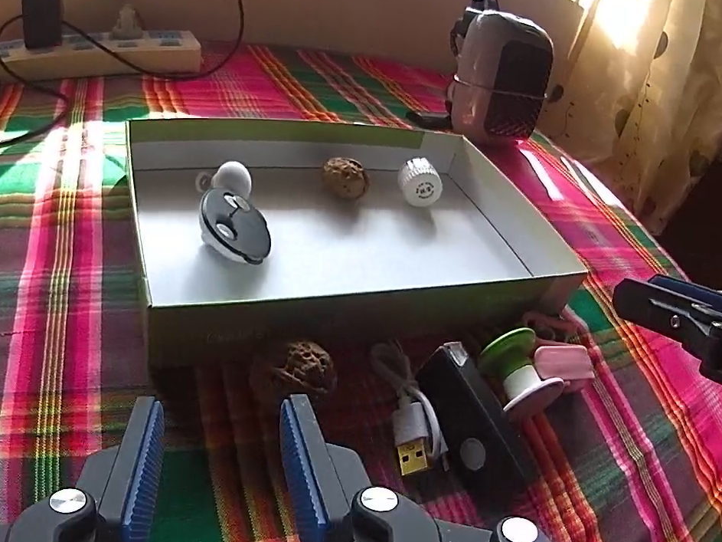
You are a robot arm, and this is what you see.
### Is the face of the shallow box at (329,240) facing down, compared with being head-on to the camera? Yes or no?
No

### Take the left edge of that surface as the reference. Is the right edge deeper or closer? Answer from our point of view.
Deeper

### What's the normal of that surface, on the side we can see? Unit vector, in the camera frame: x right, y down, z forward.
x=0.31, y=-0.71, z=-0.63

